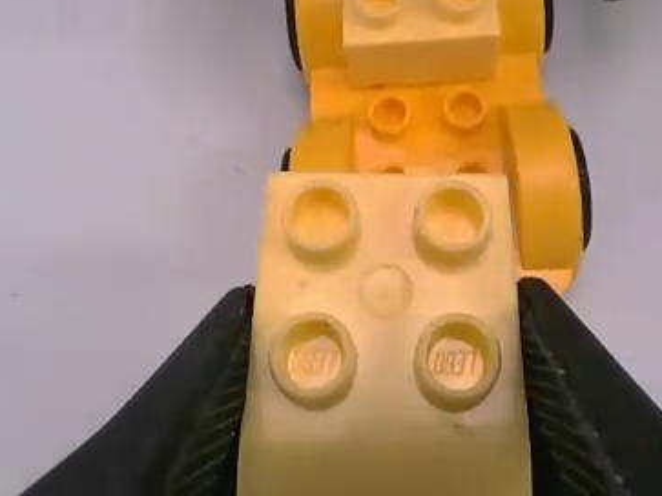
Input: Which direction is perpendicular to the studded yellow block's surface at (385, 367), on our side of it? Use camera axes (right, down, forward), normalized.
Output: [-0.08, -0.29, -0.95]
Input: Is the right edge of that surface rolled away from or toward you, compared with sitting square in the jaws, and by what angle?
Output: 0 degrees
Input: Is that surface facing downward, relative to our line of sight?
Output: No
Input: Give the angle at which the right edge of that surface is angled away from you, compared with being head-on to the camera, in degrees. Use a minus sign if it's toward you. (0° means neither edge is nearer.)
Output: -1
